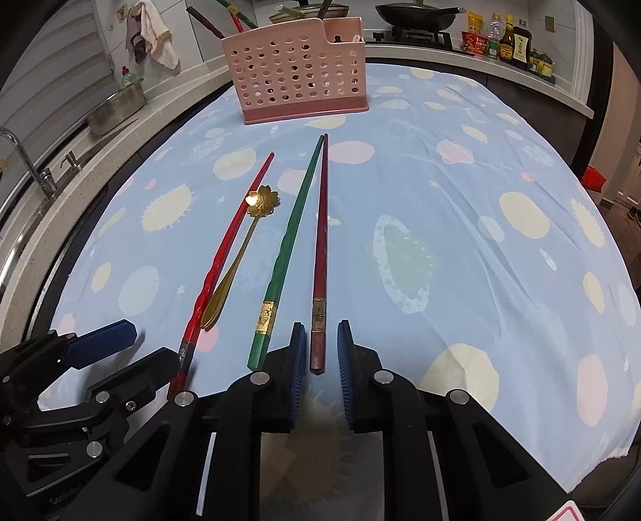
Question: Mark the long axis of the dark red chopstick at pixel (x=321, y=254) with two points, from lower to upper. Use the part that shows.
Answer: (x=316, y=374) and (x=326, y=134)

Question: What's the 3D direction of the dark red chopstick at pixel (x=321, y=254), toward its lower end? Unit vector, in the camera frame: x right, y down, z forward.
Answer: [-0.04, 0.81, -0.59]

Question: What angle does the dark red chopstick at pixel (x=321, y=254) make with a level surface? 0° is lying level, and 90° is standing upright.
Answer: 1°

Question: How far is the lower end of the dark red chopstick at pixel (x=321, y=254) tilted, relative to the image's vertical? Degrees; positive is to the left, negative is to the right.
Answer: 2

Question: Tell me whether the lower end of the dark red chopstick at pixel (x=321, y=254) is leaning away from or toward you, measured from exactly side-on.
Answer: toward me

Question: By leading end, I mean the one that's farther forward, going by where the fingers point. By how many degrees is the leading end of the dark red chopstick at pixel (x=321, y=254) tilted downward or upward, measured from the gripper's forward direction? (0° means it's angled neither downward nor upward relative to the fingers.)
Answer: 41° upward

